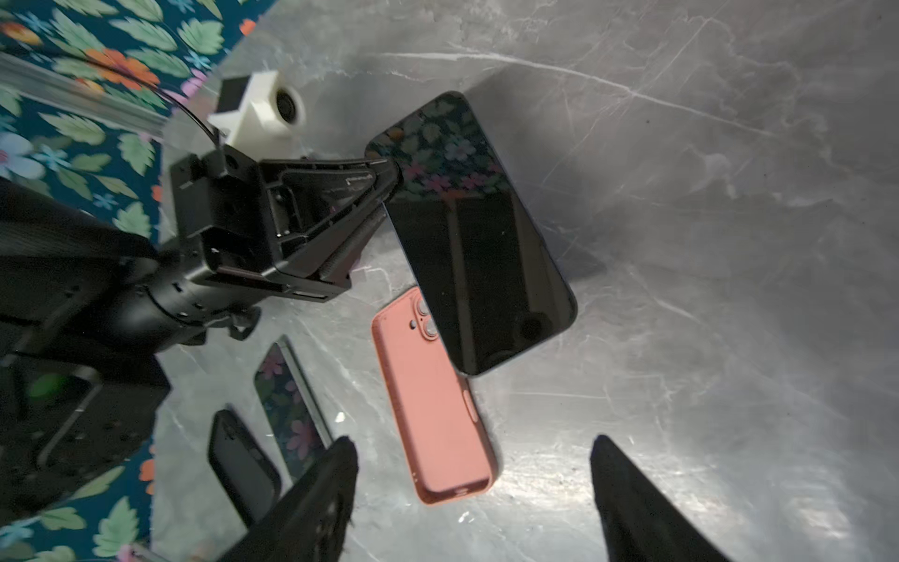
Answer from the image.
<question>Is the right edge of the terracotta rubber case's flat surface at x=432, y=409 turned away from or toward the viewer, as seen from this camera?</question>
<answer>toward</answer>
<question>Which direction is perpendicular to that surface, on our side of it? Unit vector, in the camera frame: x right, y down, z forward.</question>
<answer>(-0.55, -0.05, -0.83)</answer>
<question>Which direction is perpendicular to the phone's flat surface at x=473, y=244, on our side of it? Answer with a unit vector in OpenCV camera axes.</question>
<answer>(-0.21, -0.25, -0.95)</answer>
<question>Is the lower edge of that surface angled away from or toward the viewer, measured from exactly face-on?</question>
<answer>toward</answer>
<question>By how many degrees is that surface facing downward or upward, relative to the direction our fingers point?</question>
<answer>up by 43 degrees</answer>
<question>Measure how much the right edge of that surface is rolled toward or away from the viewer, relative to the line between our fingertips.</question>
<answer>toward by 10 degrees</answer>
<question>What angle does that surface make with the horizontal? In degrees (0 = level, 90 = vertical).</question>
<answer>23 degrees</answer>
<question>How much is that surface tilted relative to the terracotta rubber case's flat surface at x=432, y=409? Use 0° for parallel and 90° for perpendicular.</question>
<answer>24 degrees</answer>
